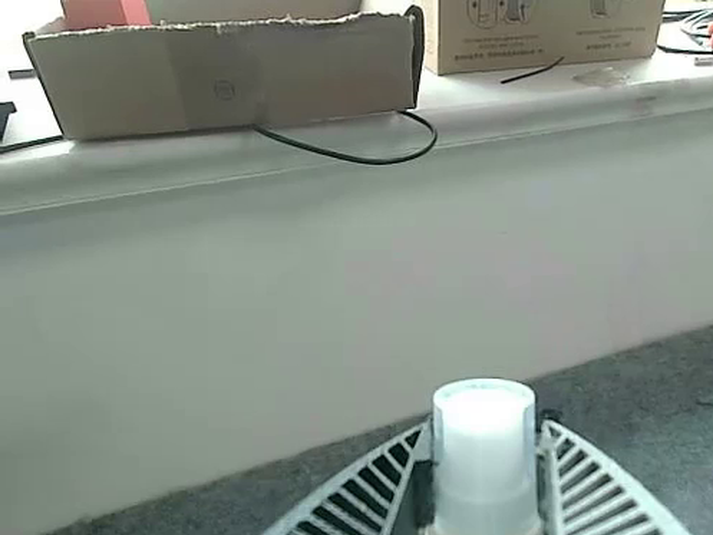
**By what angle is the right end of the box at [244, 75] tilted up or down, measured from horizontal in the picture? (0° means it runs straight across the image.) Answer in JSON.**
{"direction": "up", "degrees": 5}

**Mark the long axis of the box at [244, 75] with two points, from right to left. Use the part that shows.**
[426, 61] and [38, 94]

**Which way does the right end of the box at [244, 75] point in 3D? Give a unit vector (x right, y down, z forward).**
(0.98, -0.16, 0.10)

